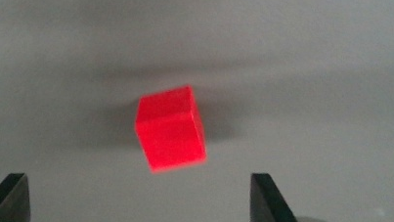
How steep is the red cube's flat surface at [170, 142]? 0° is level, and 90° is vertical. 2°.
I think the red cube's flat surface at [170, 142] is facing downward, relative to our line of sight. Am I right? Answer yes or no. Yes.
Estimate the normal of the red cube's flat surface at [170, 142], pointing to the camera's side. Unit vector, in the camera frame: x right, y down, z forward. (0.05, 0.45, -0.89)
